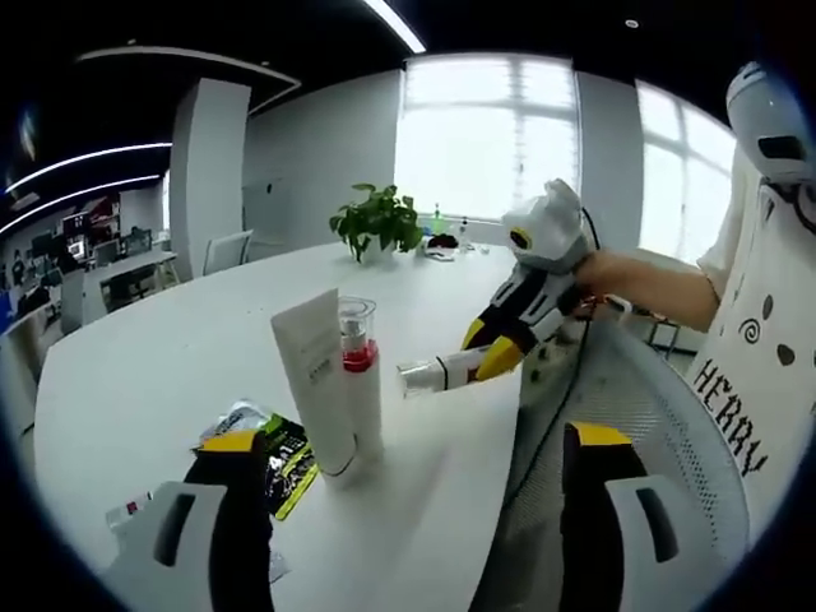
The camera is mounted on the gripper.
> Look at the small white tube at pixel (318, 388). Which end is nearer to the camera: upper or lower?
the upper end
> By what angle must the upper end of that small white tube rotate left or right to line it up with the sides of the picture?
turn it right by 12°
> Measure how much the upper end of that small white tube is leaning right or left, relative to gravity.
left by 1°
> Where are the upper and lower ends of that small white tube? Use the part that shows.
(302, 292) and (343, 481)
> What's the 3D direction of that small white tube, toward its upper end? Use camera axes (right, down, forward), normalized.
[0.00, -0.95, -0.33]
